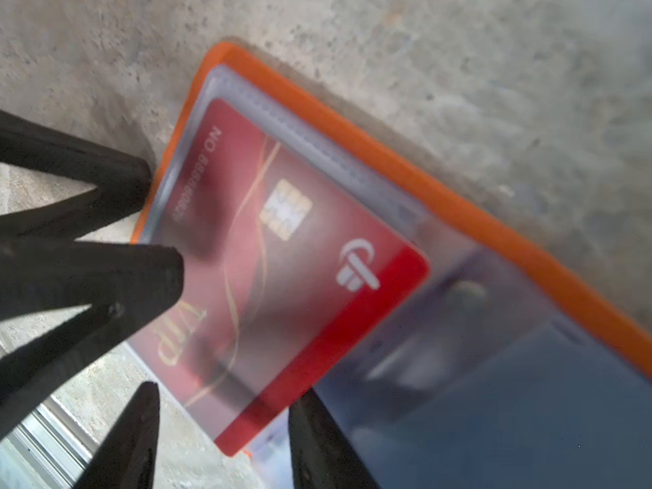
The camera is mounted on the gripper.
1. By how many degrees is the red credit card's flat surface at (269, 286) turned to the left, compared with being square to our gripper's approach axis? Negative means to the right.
31
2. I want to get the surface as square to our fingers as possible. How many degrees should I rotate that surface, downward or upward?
Turn it down by 13°
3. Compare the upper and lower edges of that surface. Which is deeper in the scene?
Lower
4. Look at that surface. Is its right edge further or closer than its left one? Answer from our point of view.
Closer
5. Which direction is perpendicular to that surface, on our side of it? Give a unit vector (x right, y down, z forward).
x=-0.23, y=0.30, z=-0.93
